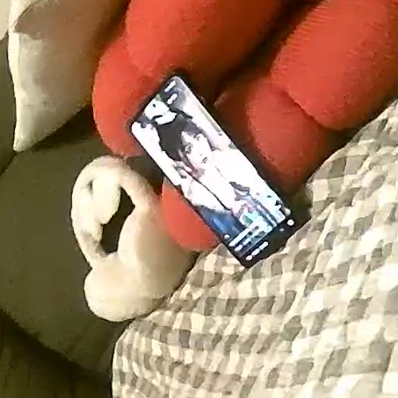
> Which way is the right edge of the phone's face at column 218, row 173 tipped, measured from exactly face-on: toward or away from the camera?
toward
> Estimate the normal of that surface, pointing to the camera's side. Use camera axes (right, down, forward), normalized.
(-0.50, 0.36, -0.79)
